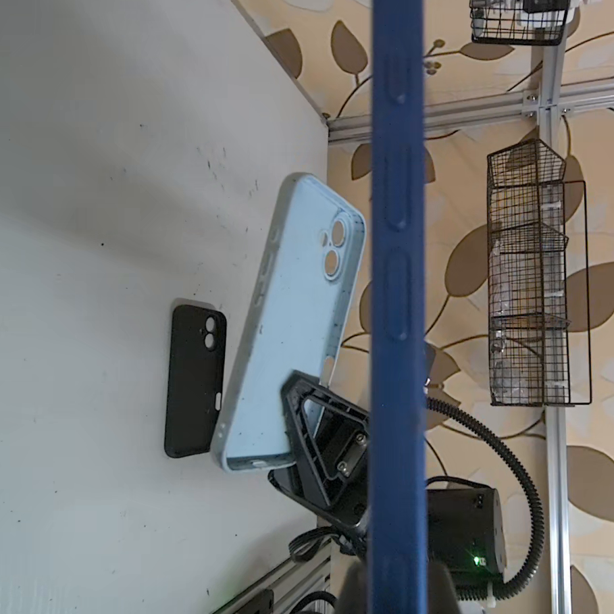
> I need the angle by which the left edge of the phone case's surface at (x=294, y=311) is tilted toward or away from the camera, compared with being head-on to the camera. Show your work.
Normal (right, down, forward): x=0.71, y=0.19, z=-0.68
Result: 45° toward
